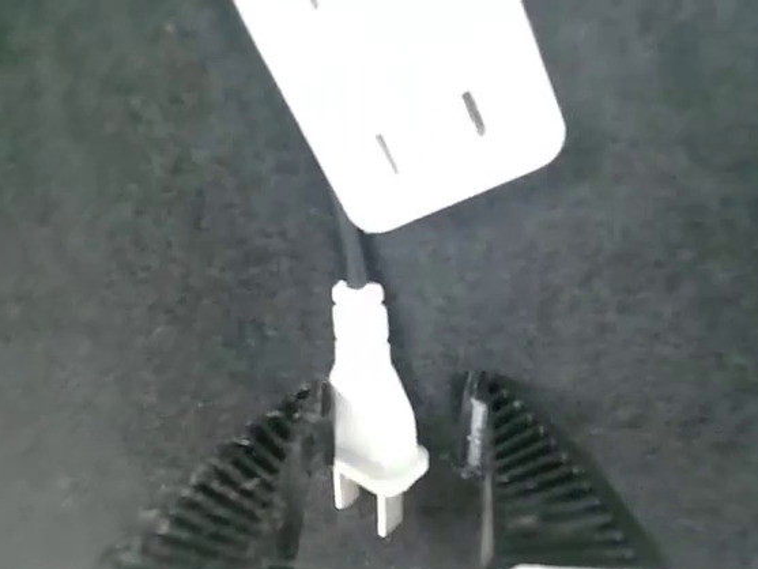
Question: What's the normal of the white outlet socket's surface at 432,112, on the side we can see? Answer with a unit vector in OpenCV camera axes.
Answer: x=-0.20, y=0.53, z=-0.82

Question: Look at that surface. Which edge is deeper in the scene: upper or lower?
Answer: Lower.

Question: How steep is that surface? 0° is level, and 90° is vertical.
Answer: 5°.

